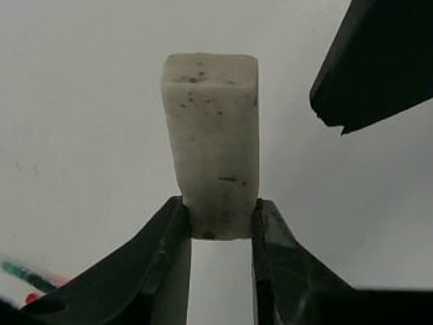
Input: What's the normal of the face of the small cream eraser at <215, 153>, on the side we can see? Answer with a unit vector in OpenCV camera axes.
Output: [-0.09, 0.72, -0.69]
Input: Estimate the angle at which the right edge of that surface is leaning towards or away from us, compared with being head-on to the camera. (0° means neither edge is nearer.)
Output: 8 degrees towards us
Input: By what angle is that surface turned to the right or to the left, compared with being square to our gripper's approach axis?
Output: 4 degrees to the left
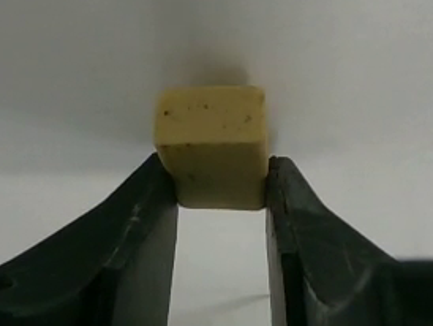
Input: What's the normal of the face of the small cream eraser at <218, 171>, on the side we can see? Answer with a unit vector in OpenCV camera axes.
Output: [-0.04, 0.91, -0.41]
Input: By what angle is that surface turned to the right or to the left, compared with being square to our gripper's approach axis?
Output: 1 degree to the left
